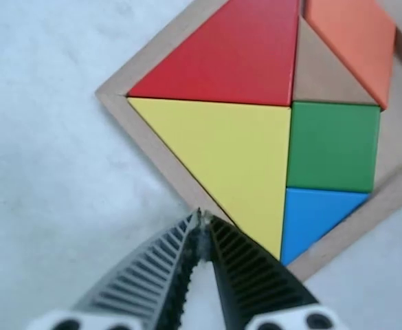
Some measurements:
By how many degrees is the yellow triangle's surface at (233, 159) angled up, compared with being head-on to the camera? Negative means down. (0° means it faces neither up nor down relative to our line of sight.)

-4

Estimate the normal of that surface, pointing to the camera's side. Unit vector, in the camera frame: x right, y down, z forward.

[-0.11, 0.08, -0.99]

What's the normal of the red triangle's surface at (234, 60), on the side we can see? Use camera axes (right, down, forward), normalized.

[-0.11, 0.05, -0.99]

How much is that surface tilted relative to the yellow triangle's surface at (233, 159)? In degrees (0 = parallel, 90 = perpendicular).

2 degrees

